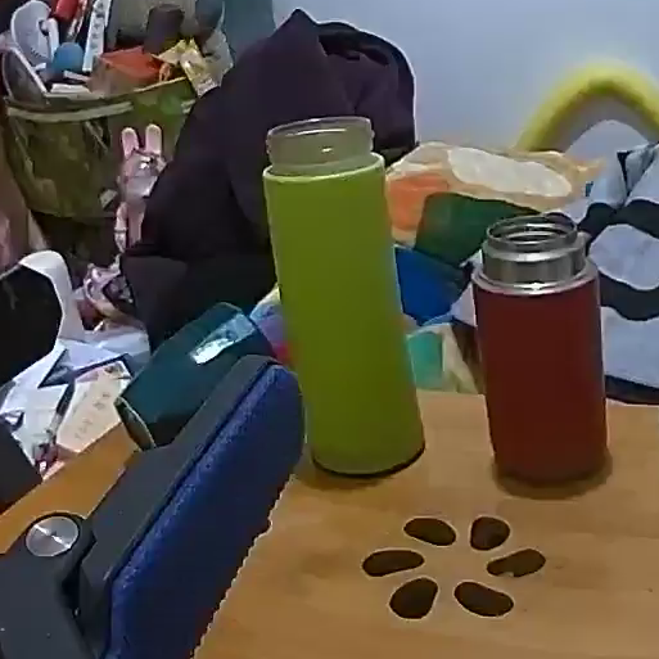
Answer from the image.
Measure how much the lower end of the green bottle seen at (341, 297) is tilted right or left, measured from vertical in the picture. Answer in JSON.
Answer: {"direction": "right", "degrees": 10}
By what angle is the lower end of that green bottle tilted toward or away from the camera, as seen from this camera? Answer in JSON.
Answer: {"direction": "away", "degrees": 20}
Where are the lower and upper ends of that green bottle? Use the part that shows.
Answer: (377, 474) and (316, 119)
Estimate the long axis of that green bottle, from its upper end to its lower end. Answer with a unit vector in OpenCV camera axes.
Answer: (0.16, 0.92, 0.36)
